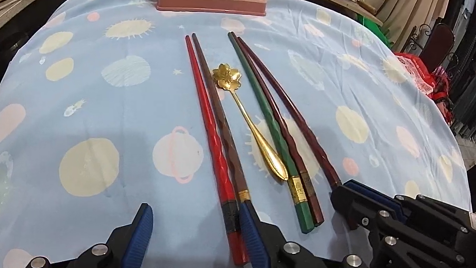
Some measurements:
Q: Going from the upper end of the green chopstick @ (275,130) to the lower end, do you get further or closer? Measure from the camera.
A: Closer
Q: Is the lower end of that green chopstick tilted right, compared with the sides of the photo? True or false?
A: True
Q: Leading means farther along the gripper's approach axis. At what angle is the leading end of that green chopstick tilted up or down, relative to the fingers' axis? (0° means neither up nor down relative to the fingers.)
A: 41 deg up
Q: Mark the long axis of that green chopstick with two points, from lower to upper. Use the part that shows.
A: (309,232) and (228,33)
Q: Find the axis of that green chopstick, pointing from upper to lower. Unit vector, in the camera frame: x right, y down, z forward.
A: [0.23, 0.79, -0.56]
